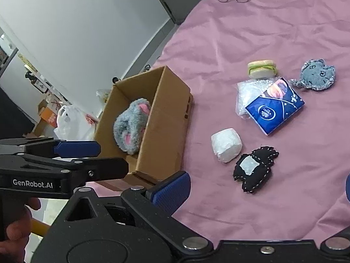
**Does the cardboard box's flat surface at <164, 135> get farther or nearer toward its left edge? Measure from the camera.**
nearer

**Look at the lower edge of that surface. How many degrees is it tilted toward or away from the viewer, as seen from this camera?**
toward by 12°

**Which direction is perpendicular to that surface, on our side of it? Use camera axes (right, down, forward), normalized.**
[0.75, -0.16, -0.64]

